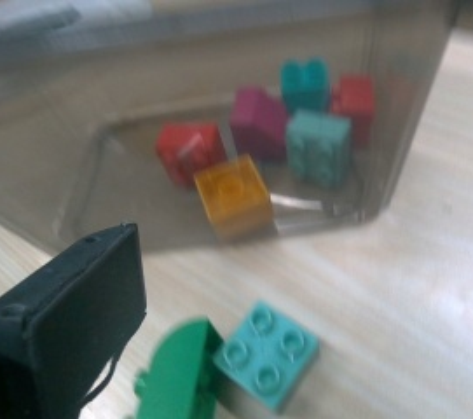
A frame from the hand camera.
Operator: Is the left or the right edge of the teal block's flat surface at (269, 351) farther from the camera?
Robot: Left.
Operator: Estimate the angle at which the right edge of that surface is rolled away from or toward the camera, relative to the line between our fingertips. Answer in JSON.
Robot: {"direction": "toward", "degrees": 5}
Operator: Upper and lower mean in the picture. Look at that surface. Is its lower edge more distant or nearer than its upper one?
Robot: Nearer.
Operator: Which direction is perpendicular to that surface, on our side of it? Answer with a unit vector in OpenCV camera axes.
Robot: x=-0.20, y=-0.55, z=-0.81
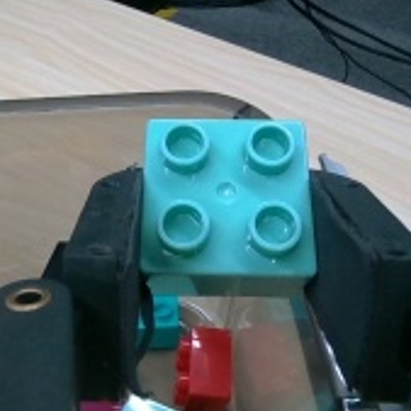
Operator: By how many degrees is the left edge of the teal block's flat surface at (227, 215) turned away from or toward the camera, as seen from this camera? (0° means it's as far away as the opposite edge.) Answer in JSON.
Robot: {"direction": "toward", "degrees": 2}
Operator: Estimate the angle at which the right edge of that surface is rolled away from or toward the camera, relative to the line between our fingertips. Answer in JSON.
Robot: {"direction": "toward", "degrees": 3}
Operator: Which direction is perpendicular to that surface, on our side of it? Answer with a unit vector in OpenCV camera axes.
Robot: x=-0.01, y=-0.39, z=-0.92
